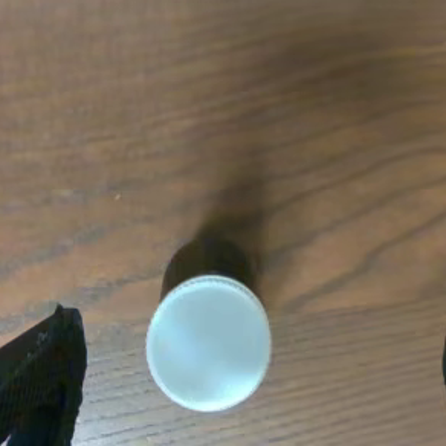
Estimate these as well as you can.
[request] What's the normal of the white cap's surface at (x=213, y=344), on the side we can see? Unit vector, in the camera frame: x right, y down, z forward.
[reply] [0.01, -0.07, -1.00]
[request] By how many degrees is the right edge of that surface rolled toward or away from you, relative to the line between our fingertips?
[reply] 5 degrees away
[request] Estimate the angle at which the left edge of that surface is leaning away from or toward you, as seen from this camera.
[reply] 1 degree away
